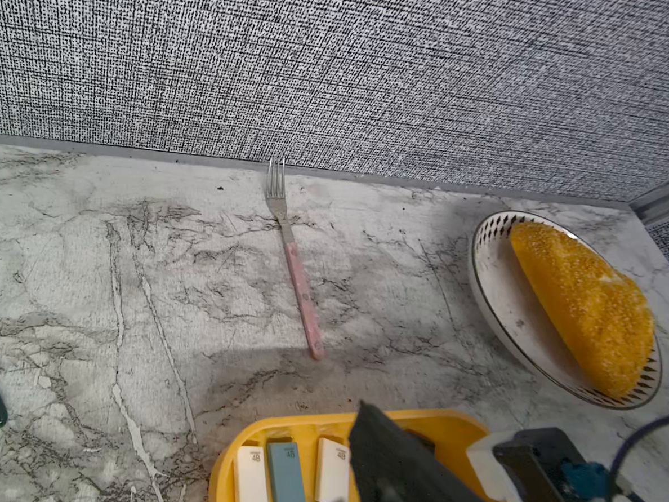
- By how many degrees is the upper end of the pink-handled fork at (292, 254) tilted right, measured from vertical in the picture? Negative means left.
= -15
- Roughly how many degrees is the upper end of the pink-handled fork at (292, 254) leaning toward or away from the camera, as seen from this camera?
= 22 degrees away from the camera.
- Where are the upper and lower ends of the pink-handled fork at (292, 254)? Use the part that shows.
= (266, 159) and (320, 359)
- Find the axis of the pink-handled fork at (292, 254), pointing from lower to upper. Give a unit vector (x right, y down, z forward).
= (-0.27, -0.90, 0.35)
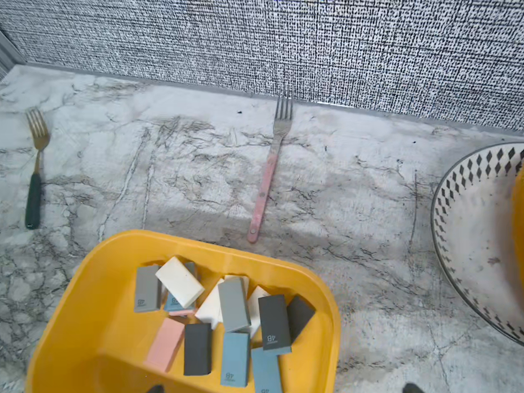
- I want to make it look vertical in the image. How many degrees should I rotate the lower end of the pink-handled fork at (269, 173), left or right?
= Turn it 15 degrees right.
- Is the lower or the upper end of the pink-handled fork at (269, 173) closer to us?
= The lower end.
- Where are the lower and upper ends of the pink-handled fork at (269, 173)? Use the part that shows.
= (250, 243) and (289, 96)
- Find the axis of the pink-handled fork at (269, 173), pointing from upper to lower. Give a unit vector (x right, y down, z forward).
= (-0.24, 0.80, -0.55)
